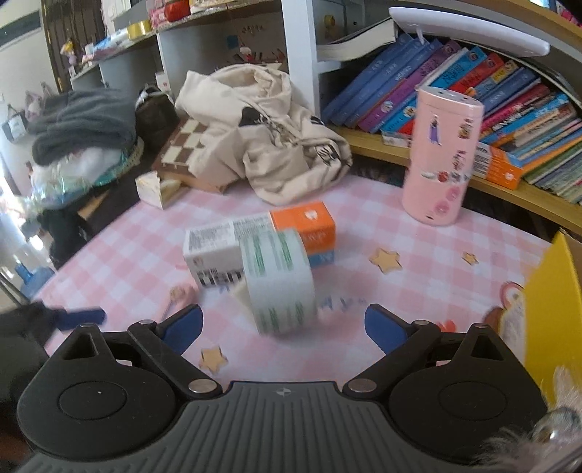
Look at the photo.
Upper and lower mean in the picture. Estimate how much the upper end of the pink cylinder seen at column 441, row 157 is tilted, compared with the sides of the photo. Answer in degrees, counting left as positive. -12
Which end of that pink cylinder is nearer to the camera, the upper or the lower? Upper
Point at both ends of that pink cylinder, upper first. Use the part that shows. column 451, row 91 and column 424, row 223
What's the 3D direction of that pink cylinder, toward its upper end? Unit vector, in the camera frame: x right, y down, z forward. (-0.05, -0.76, -0.65)
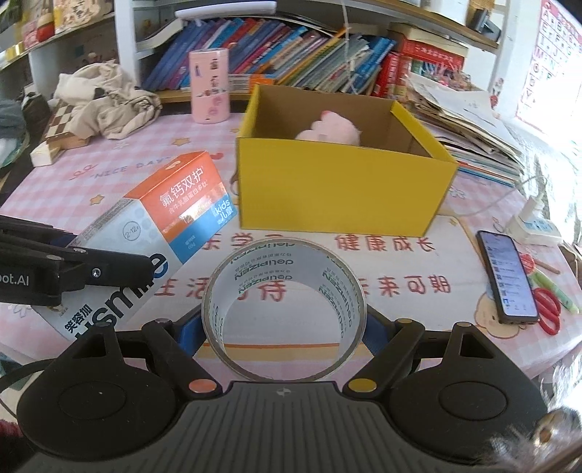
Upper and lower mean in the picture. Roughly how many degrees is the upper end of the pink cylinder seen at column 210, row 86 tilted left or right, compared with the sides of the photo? Left by 3°
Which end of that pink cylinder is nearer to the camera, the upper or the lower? Upper
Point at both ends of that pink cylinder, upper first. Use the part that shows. column 208, row 48 and column 212, row 123
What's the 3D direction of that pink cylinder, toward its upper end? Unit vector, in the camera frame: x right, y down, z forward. (0.08, -0.71, -0.70)
